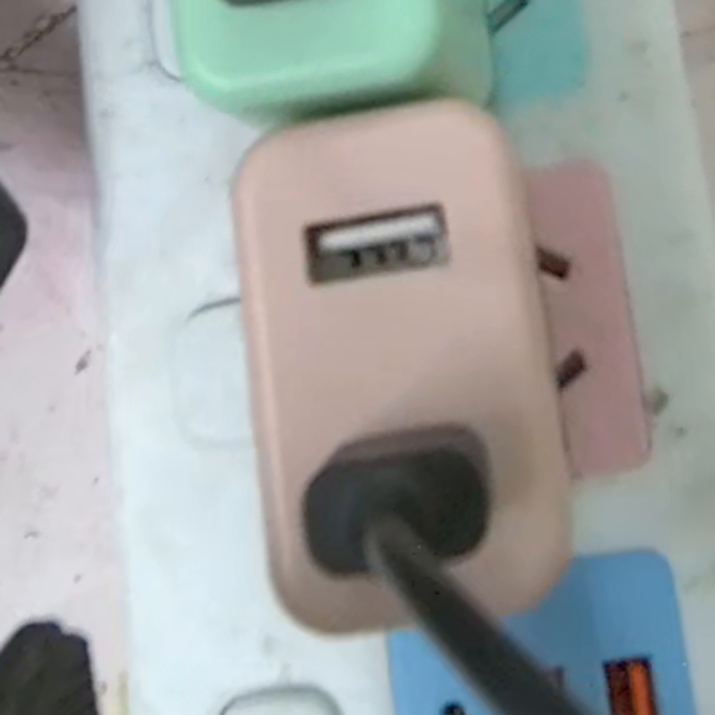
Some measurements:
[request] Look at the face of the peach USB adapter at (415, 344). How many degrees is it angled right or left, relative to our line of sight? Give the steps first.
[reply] Normal (right, down, forward): (-0.14, 0.03, -0.99)
Result: Left by 5 degrees
